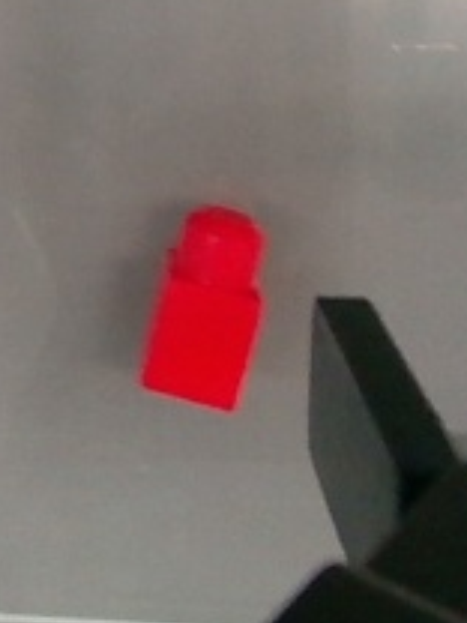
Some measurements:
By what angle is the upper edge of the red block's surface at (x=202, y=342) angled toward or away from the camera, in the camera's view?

20 degrees toward

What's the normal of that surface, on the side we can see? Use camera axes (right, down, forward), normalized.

[0.02, 0.32, -0.95]

